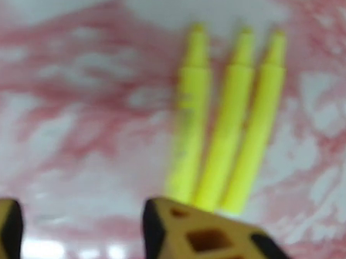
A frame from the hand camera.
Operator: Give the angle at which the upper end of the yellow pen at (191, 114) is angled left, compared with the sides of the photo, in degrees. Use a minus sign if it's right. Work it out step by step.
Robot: Ends: upper (198, 24); lower (178, 202)
Result: -6
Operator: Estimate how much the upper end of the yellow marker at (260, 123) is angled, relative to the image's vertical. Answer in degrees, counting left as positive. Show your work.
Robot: Ends: upper (279, 31); lower (230, 212)
Result: -15
